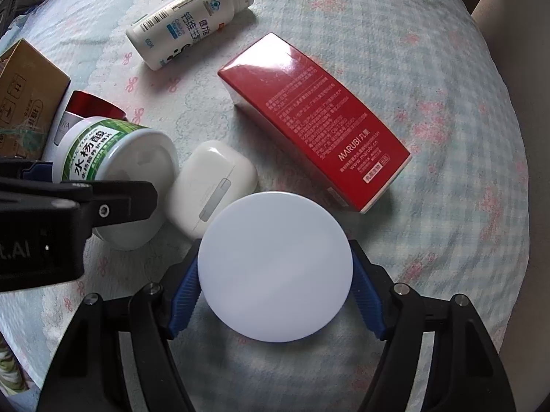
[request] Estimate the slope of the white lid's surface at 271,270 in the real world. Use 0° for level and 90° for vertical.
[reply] 4 degrees
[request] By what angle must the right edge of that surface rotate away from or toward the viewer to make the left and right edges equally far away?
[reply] turn it away from the viewer by 7 degrees
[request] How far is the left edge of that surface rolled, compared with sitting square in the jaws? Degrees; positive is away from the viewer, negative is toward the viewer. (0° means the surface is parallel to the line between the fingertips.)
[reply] 6
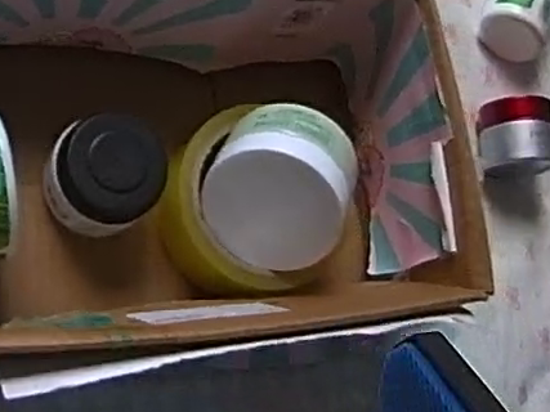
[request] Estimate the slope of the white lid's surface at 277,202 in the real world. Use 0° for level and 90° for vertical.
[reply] 59 degrees
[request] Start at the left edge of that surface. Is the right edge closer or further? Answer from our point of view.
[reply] closer
